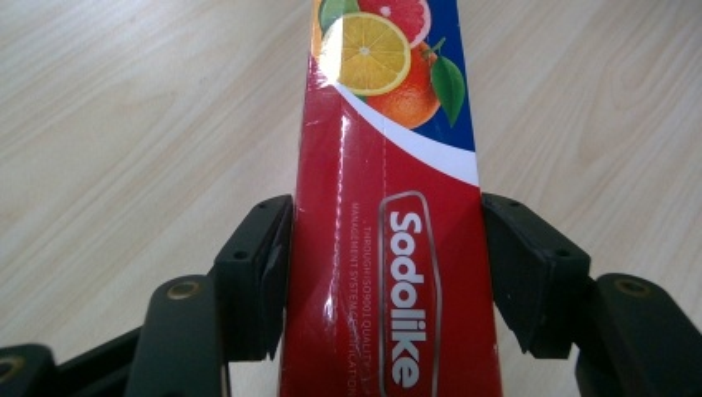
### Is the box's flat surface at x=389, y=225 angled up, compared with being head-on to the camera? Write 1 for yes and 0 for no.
1

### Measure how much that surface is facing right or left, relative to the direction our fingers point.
4° right

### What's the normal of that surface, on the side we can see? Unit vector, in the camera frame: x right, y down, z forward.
x=0.06, y=-0.34, z=-0.94

